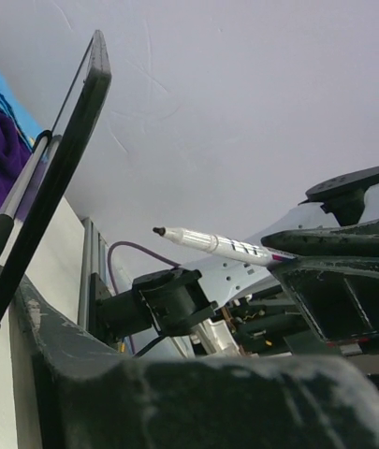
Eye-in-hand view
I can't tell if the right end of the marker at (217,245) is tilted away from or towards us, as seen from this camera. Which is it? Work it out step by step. Ends: right (292,265); left (153,229)
Axis, left to right (right, down, forward): (0.71, 0.21, 0.67)
Result: Away.
